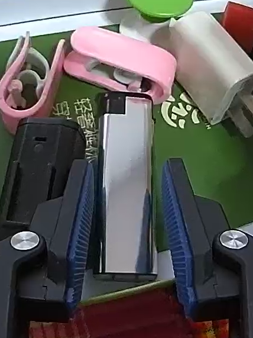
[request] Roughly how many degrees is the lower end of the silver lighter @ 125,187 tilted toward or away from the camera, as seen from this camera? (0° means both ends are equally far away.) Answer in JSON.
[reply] {"direction": "toward", "degrees": 24}
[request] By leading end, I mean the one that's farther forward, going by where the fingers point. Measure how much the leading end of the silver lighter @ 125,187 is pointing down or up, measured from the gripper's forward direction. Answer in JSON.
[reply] {"direction": "up", "degrees": 35}
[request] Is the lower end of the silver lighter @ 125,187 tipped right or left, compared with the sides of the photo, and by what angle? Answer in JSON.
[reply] {"direction": "right", "degrees": 1}
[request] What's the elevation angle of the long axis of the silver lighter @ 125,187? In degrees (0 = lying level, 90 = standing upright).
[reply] 1 degree
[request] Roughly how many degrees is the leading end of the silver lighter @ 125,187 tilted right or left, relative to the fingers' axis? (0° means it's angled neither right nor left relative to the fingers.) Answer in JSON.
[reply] {"direction": "left", "degrees": 1}
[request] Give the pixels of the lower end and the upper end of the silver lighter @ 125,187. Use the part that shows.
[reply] 127,281 and 123,91
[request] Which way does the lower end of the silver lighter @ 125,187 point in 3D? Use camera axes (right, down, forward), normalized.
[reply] (0.02, 0.91, -0.42)
